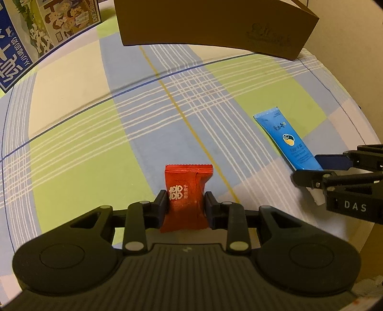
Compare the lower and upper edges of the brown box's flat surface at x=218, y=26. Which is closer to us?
Upper
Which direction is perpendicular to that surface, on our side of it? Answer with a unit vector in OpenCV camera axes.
[0.04, 0.94, -0.33]
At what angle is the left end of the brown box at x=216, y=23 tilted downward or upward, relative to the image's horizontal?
4 degrees up
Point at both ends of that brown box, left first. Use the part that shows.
x=116, y=29 and x=315, y=44
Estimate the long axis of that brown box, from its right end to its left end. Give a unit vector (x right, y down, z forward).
[-1.00, 0.02, -0.04]
